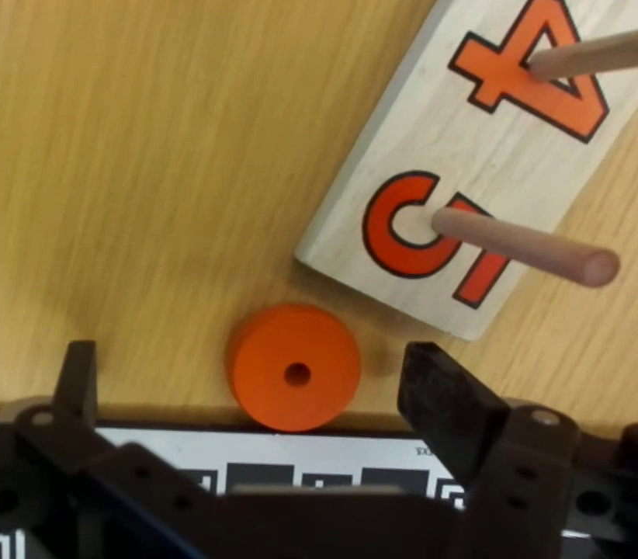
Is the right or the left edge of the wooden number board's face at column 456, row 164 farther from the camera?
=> right
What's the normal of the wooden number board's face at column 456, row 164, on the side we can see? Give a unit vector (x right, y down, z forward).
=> [0.28, 0.28, -0.92]
